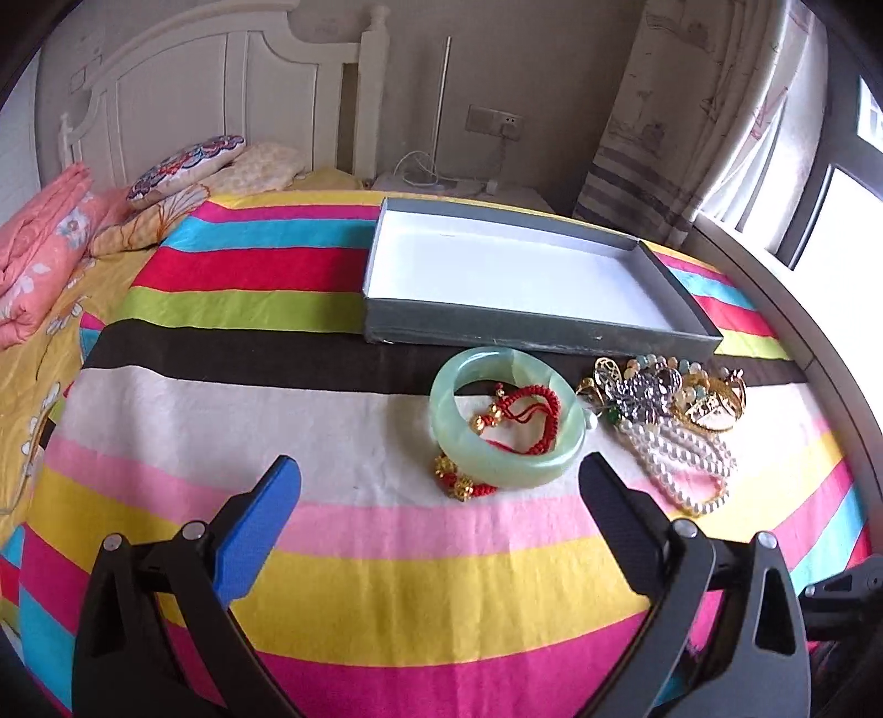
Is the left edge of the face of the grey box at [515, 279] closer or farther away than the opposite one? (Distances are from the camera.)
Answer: Closer
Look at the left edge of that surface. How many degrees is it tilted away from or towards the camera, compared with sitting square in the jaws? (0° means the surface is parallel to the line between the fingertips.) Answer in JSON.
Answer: {"direction": "towards", "degrees": 7}
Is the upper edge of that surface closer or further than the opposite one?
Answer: Further
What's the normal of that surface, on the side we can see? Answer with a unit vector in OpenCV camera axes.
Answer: (0.14, -0.68, -0.72)
